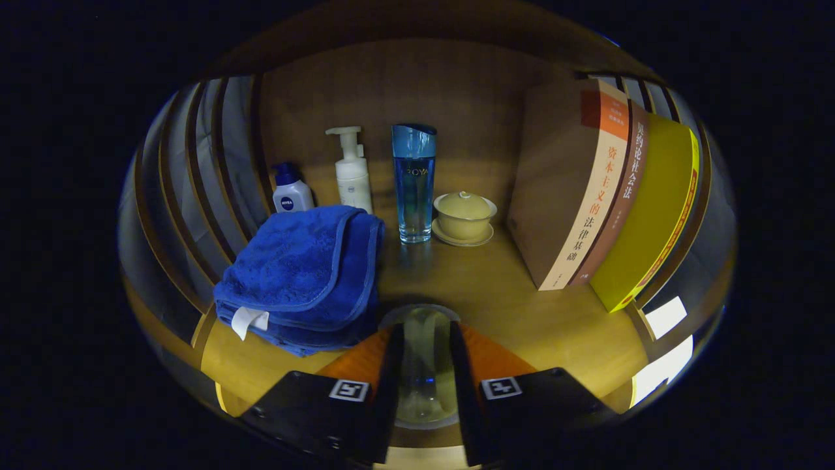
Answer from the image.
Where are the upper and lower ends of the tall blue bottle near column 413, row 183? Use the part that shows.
column 414, row 124 and column 414, row 243

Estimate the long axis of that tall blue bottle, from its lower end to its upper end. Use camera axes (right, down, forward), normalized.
[0.00, -0.78, -0.62]

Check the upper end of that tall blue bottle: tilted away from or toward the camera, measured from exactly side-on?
Toward.

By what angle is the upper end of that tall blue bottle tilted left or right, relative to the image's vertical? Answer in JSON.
{"direction": "none", "degrees": 0}

